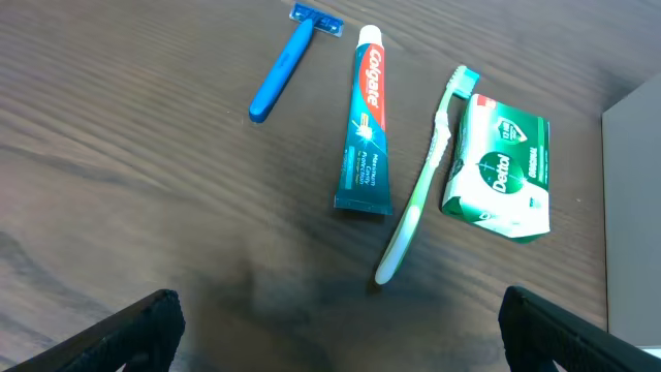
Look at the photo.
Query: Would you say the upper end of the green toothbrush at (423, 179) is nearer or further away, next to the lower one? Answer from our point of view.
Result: Further away
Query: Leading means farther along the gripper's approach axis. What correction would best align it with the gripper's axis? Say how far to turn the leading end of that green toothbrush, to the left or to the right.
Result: Turn it 26 deg to the left
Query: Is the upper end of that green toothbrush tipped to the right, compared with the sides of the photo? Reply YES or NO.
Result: YES
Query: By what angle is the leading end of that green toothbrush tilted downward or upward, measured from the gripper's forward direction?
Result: 32 deg upward
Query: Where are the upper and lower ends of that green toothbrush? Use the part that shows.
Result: (461, 65) and (387, 287)
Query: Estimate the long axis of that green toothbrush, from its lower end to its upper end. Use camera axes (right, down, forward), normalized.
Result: [0.39, -0.78, 0.49]
